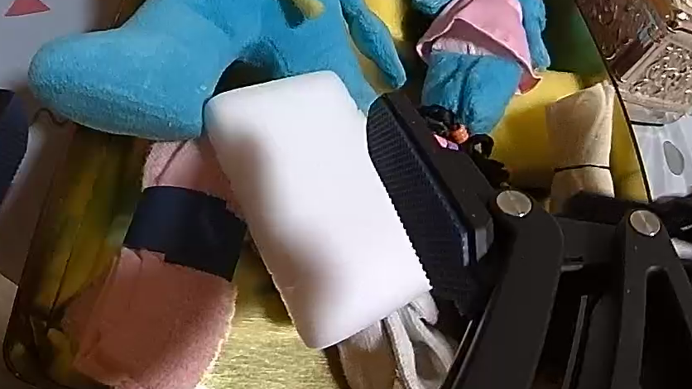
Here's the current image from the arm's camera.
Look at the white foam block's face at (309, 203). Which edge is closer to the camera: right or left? Left.
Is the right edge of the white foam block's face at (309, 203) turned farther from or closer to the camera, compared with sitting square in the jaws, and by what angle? 6° farther.
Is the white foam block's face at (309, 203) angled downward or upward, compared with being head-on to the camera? Up.
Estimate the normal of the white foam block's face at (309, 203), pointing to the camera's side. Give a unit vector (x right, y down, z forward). x=0.36, y=-0.37, z=-0.86
